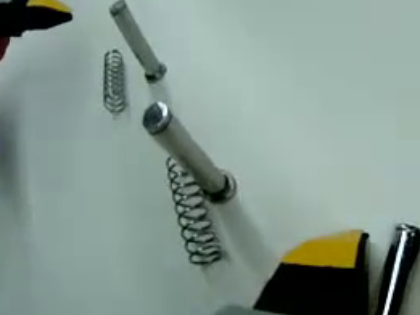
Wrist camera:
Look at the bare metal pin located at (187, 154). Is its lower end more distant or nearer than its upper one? More distant
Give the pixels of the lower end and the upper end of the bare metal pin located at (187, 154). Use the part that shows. (231, 198) and (148, 107)
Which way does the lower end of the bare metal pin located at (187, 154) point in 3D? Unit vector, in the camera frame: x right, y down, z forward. (0.43, 0.48, 0.77)
